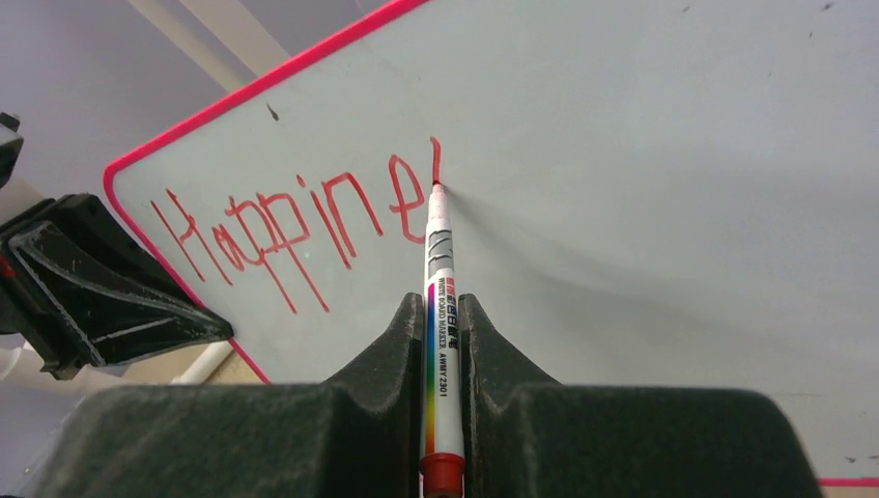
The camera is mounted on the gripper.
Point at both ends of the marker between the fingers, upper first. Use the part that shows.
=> (437,182) and (444,497)
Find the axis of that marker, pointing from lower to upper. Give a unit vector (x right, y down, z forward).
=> [-0.01, -0.55, 0.84]
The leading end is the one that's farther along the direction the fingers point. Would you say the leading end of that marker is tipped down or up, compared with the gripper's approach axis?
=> Down.
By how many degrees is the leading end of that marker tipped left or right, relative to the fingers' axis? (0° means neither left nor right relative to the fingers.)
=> Left by 2°.
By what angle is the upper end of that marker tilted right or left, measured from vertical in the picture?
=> Left by 1°.
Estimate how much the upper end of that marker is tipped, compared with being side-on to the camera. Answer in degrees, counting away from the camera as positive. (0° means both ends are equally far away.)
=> 53
